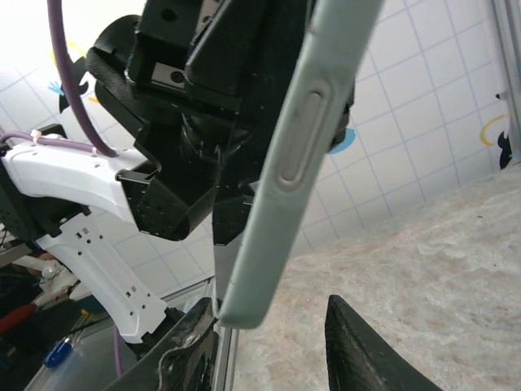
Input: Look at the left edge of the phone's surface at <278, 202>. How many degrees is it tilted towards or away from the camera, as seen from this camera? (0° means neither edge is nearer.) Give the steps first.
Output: Normal (right, down, forward): (-0.06, 0.37, -0.93)
Result: 0°.
